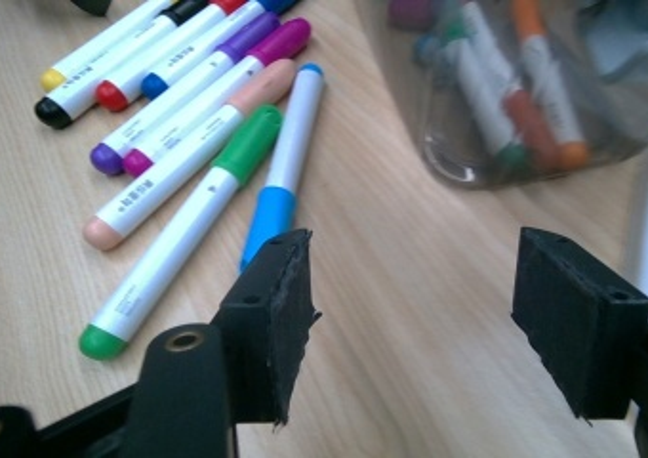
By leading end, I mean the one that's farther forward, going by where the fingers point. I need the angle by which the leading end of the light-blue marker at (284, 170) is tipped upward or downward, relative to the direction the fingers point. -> upward by 41 degrees
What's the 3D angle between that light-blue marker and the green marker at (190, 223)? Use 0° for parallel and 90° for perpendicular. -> 16 degrees
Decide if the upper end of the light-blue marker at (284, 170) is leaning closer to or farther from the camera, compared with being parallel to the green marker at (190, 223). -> farther from the camera
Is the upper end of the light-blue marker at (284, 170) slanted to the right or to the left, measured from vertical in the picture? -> to the right
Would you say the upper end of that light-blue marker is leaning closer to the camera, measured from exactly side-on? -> no
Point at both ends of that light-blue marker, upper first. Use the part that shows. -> (316, 65) and (253, 273)
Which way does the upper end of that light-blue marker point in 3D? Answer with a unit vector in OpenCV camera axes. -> [0.18, -0.84, 0.51]
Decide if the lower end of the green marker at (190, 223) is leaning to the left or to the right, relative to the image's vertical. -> to the left
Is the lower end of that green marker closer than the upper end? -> yes
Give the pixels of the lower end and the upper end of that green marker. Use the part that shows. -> (89, 357) and (278, 109)
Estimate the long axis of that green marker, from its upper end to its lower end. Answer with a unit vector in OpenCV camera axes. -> [-0.45, 0.79, -0.42]
